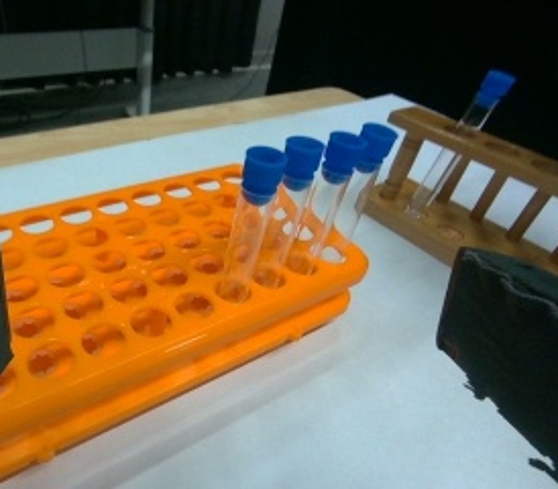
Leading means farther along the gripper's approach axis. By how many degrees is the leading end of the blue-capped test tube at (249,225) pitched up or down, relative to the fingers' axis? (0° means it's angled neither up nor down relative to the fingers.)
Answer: Down by 66°
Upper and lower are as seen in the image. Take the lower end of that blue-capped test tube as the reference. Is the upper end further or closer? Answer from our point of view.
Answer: Closer
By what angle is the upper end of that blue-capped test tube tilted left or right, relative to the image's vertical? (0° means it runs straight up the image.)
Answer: Right by 14°
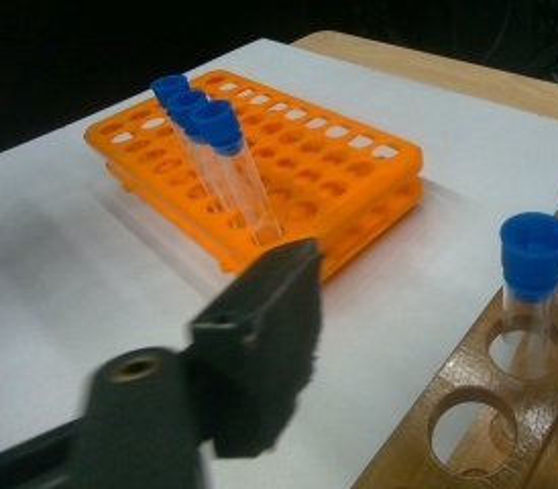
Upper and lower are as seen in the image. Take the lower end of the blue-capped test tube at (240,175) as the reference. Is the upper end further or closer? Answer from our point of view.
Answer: Closer
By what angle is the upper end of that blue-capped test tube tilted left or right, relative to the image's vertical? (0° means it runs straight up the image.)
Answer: Left by 22°
